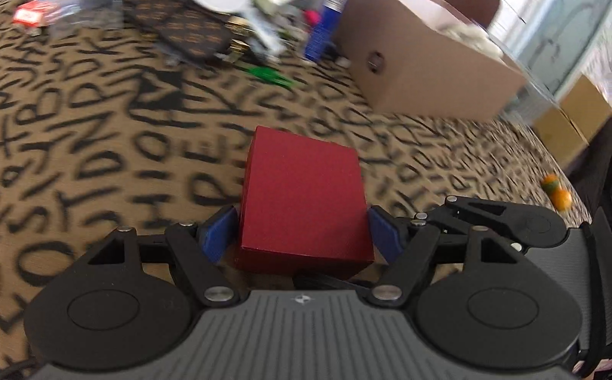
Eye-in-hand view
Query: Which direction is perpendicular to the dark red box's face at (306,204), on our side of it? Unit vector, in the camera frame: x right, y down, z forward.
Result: (0.34, -0.46, -0.82)
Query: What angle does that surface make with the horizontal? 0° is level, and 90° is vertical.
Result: 6°
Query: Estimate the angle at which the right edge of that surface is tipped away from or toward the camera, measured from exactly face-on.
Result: 22° away
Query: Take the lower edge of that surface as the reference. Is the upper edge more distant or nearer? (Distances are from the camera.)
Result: more distant
